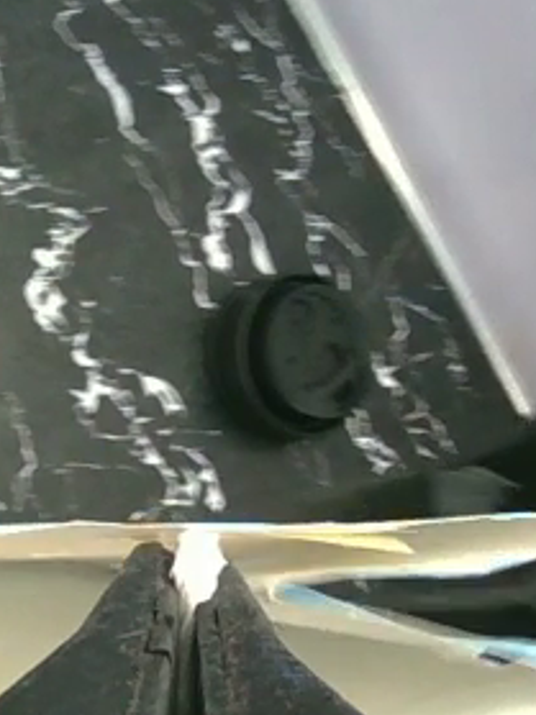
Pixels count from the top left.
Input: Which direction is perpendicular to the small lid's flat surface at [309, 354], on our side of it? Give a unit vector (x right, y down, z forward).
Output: (0.58, -0.18, -0.80)
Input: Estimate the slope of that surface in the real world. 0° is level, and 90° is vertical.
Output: 5 degrees
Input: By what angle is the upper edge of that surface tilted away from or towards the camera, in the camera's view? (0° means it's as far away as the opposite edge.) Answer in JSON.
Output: {"direction": "away", "degrees": 13}
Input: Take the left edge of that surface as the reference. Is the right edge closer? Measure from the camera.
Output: no
